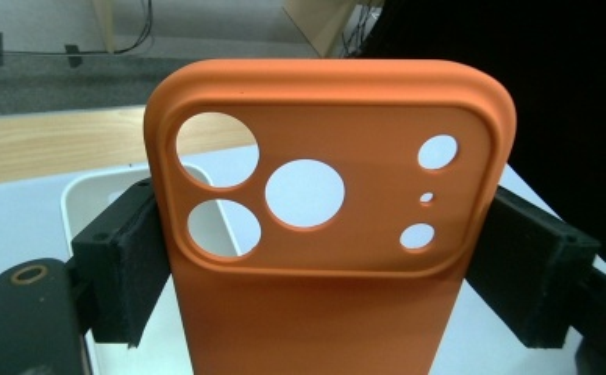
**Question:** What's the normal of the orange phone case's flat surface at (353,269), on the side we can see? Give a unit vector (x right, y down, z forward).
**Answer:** (0.04, 0.43, -0.90)

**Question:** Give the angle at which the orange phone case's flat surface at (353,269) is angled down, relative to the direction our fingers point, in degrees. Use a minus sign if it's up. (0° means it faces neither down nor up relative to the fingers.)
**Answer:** 8

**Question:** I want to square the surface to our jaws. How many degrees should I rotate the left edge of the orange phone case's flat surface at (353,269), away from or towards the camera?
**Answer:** Turn it towards the camera by 2°

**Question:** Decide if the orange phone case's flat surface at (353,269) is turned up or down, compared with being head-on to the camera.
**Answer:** Down

